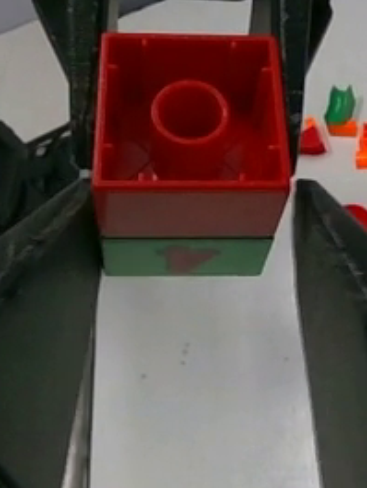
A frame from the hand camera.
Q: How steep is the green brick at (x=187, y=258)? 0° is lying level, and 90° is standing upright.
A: 29 degrees.
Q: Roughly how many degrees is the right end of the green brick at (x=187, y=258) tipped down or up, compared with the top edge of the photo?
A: 0 degrees.
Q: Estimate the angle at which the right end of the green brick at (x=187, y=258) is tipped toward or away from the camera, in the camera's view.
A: 0 degrees.
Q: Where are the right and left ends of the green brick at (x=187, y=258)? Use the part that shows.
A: (x=272, y=258) and (x=101, y=257)
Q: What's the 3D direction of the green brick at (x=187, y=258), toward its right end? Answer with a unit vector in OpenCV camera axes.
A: x=1.00, y=0.01, z=0.00
